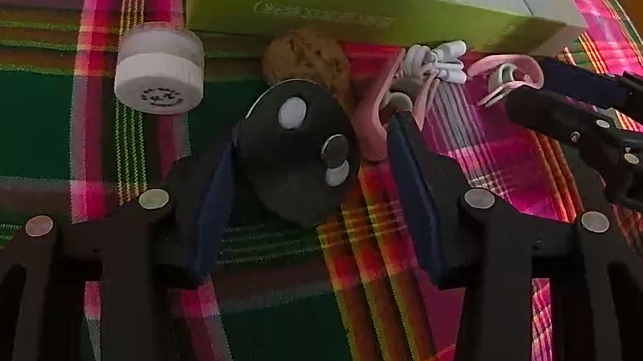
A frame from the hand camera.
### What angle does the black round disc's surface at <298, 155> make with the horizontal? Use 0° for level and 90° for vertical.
30 deg

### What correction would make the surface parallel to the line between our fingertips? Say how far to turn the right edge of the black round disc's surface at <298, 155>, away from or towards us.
turn it towards us by 24 deg

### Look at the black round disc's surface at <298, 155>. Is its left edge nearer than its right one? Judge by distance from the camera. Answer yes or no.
yes

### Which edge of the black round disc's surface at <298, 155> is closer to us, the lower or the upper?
upper

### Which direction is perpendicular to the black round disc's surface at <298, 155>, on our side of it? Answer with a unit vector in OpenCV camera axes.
(0.44, 0.24, -0.87)

